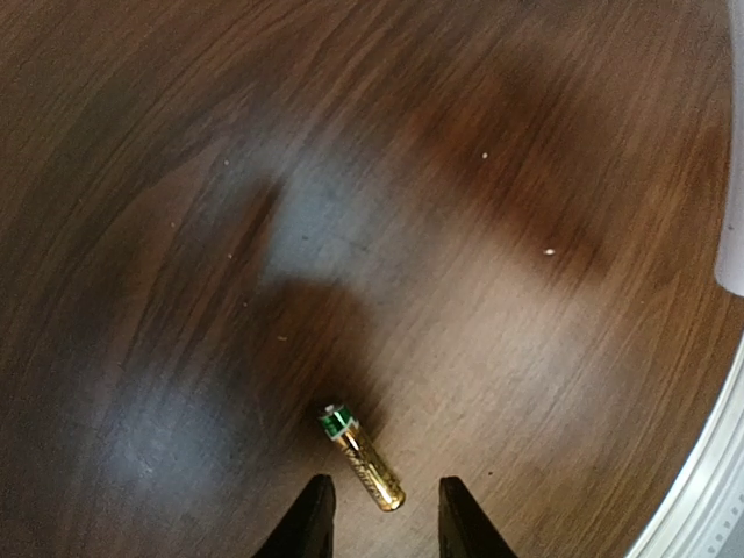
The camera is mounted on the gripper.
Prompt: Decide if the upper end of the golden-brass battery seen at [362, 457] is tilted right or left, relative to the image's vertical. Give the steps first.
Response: Ends: upper [326, 406]; lower [400, 506]
Result: left

